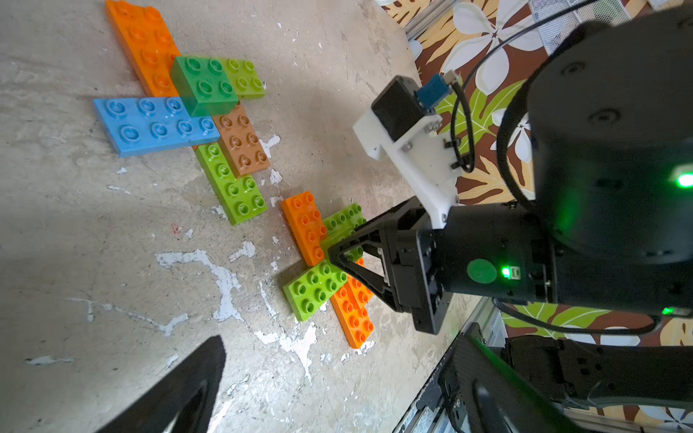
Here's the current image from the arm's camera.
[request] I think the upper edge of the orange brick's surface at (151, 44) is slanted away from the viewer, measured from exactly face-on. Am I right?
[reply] Yes.
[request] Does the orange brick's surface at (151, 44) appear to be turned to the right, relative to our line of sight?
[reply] Yes.
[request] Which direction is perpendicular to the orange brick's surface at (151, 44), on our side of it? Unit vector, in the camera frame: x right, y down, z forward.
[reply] (0.67, -0.22, -0.71)
